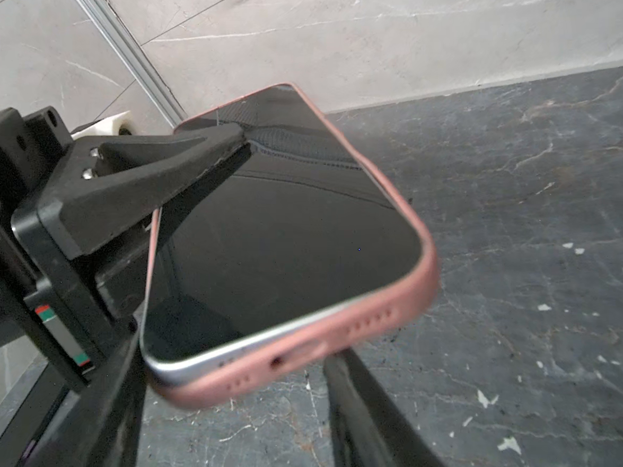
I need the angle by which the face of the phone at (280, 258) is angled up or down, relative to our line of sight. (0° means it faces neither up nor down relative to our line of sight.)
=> up by 47°
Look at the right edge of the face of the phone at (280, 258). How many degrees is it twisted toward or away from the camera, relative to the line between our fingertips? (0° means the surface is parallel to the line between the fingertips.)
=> toward by 21°
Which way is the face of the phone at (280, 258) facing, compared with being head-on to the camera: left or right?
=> left
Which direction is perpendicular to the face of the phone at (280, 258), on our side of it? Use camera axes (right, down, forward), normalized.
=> (-0.25, -0.73, -0.63)
